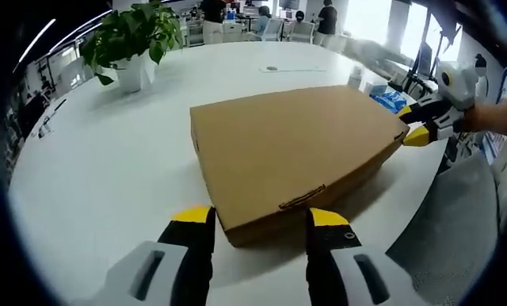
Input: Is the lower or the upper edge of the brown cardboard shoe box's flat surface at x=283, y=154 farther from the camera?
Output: the upper edge
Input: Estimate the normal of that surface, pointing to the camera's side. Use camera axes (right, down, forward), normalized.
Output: x=0.01, y=-0.68, z=-0.73
